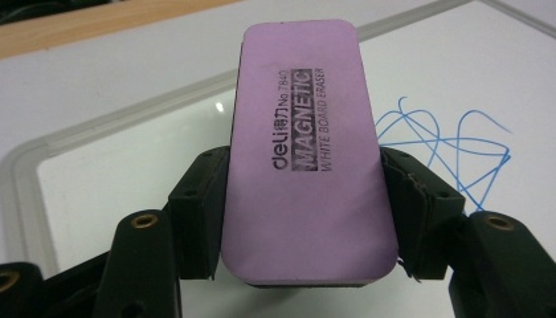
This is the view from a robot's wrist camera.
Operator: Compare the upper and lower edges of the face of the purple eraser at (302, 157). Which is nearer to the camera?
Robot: Lower.
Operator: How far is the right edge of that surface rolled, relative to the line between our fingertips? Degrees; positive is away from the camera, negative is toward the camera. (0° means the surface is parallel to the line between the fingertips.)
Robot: -2
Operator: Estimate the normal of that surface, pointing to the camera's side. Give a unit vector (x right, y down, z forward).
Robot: x=-0.02, y=-0.45, z=-0.89
